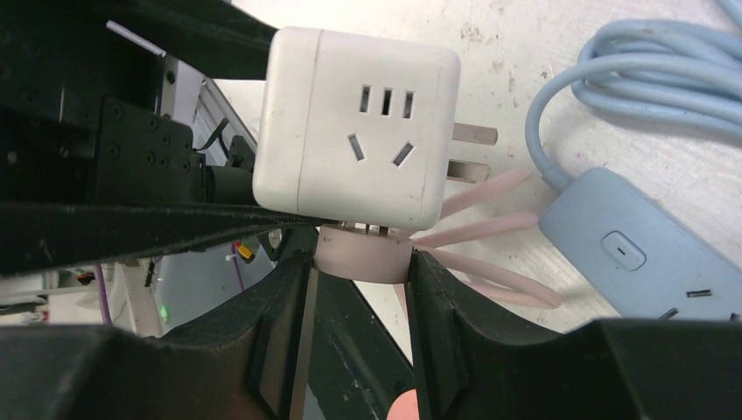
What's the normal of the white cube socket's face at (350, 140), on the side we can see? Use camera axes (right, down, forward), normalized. [0.02, 0.03, -1.00]
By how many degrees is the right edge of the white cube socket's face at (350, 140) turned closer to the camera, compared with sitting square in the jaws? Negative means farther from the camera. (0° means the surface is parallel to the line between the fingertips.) 0
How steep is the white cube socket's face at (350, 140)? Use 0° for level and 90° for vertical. 49°
